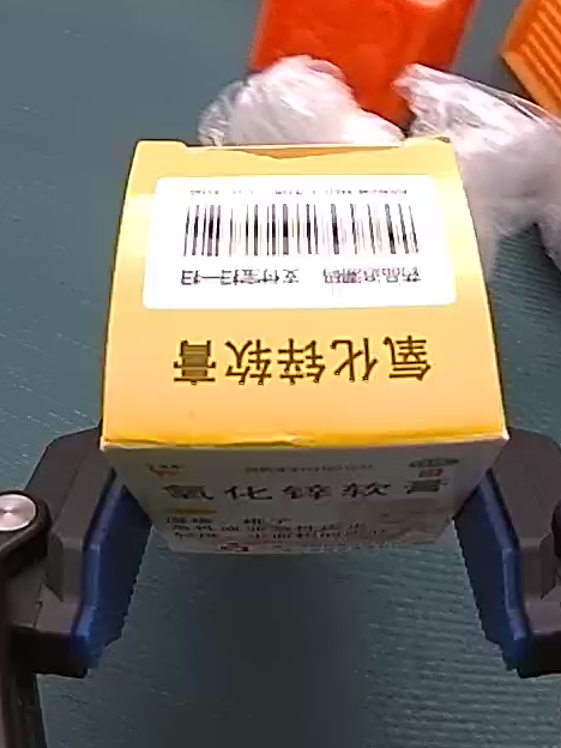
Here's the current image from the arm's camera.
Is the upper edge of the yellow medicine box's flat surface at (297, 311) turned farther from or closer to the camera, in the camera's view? Farther
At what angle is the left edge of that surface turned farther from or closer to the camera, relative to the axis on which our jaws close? 0°
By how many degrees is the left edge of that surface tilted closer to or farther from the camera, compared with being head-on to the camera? 1° closer
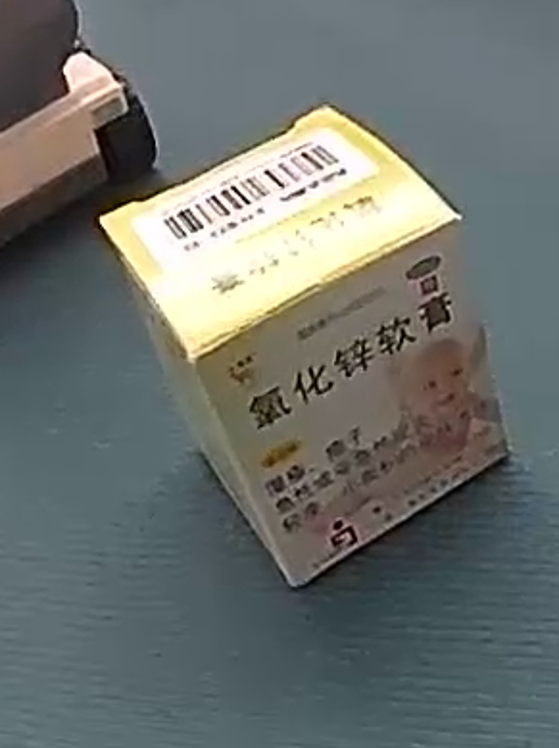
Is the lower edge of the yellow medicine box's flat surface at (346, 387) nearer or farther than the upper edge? Farther
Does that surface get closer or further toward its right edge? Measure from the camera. Further
